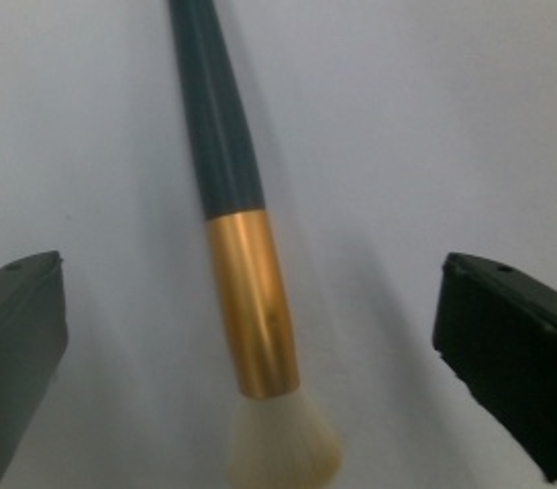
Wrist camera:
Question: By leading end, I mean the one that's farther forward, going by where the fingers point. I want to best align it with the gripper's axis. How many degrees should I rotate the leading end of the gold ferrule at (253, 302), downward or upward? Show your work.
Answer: Ends: upper (234, 214); lower (273, 396)
Axis, lower to upper (right, down, forward): x=-0.21, y=-0.98, z=0.06
Fingers: x=-0.15, y=-0.31, z=0.94
Result: Turn it down by 67°.

